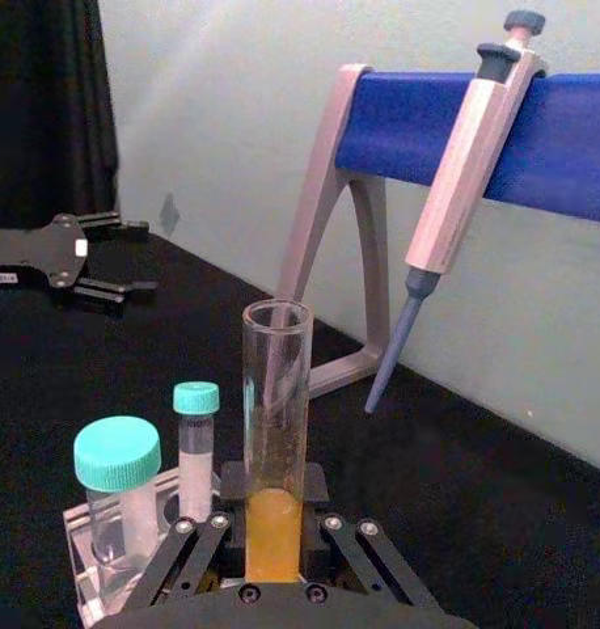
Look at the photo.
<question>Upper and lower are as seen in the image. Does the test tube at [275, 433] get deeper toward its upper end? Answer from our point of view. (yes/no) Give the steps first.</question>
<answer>Ends: upper [276, 299]; lower [274, 581]
Axis, lower to upper (right, down, forward): x=0.03, y=-0.91, z=-0.41
Result: No.</answer>
